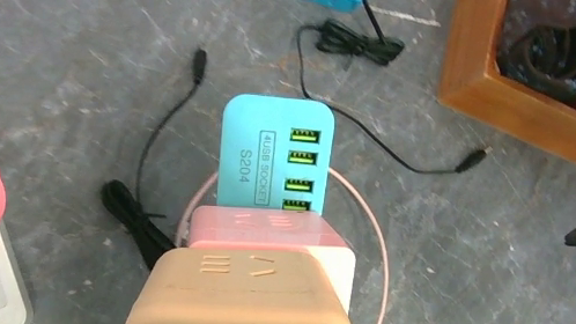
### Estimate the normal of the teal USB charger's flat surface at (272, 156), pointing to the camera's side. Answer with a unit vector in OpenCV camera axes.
x=0.11, y=0.06, z=-0.99

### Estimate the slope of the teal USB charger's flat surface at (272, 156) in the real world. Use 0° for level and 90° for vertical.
24°

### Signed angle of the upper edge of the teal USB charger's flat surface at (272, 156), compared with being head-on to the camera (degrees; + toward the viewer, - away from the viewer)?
3

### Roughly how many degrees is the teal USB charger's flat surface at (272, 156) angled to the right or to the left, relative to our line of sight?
right by 4°

